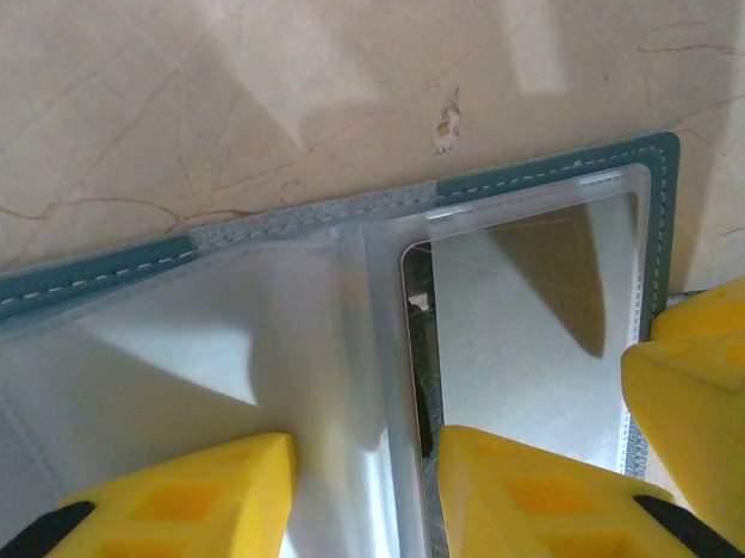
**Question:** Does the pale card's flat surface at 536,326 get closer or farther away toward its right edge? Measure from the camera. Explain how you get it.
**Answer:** Normal (right, down, forward): [0.36, 0.30, -0.88]
Result: Farther away.

